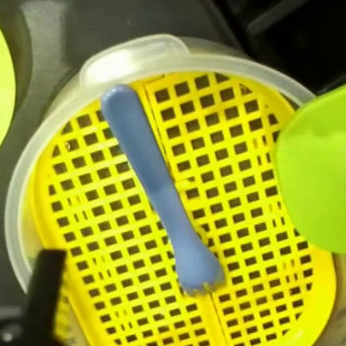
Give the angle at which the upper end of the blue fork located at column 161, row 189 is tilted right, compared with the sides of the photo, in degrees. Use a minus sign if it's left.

-25

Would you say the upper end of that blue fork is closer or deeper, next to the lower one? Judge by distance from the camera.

Closer.

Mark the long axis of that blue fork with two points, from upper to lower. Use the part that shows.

column 113, row 87 and column 208, row 292

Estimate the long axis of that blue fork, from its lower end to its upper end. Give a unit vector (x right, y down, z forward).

[-0.28, -0.65, -0.70]

